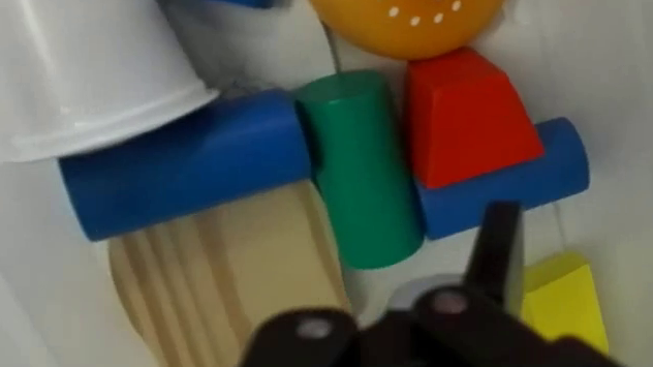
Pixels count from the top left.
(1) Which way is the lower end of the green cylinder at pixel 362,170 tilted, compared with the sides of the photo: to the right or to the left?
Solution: Right
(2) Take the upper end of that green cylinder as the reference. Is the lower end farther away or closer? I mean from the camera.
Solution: Farther away
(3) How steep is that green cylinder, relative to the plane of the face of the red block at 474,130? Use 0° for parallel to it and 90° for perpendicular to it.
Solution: 1°
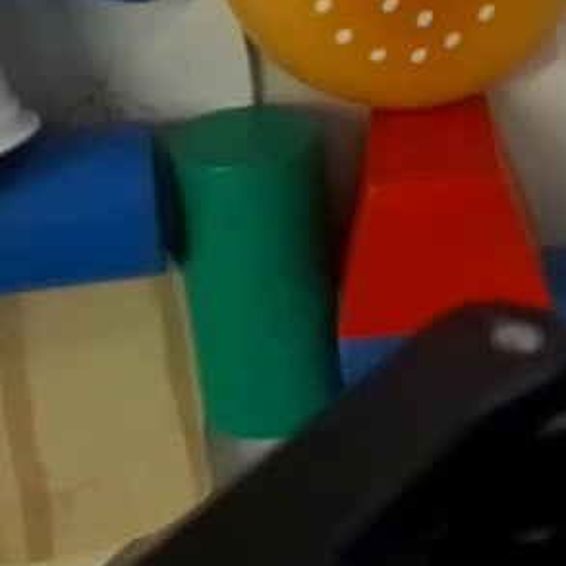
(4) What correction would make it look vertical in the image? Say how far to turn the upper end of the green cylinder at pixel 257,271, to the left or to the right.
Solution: Turn it 6° right
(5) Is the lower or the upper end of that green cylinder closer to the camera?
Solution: Upper
